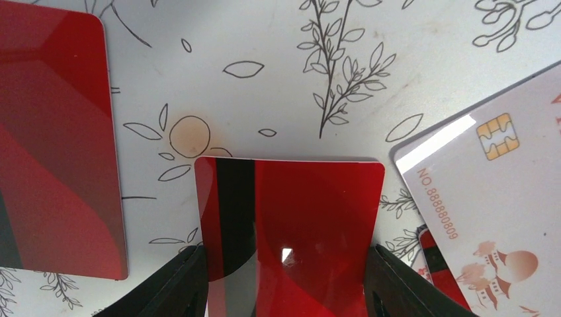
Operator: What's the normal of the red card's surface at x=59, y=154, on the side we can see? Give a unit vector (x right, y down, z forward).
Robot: [-0.02, 0.40, -0.92]
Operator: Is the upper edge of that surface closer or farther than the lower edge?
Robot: Closer
